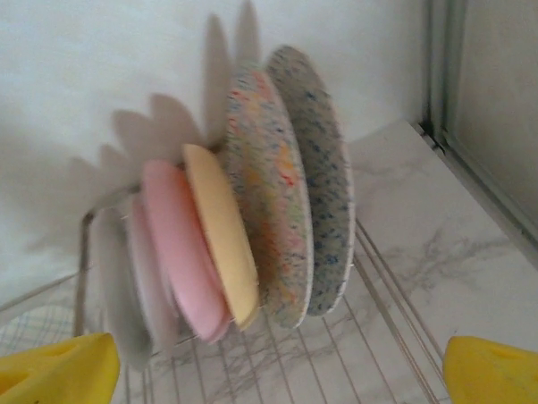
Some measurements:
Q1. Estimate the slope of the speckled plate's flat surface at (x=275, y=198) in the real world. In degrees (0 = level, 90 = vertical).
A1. 63°.

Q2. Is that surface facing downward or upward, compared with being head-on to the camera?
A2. Downward.

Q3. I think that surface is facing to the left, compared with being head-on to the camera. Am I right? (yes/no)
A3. Yes.

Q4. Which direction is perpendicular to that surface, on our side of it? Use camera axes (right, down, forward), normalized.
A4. [-0.95, 0.15, -0.28]

